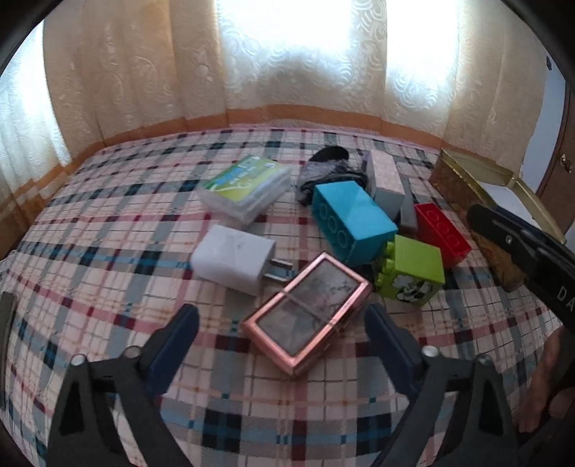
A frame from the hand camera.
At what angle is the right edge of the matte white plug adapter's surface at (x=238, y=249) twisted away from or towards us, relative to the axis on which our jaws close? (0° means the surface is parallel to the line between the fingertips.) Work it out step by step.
Normal (right, down, forward): x=0.04, y=-0.66, z=-0.75
Line between the fingertips: x=1.00, y=0.01, z=0.04
Result: 0°

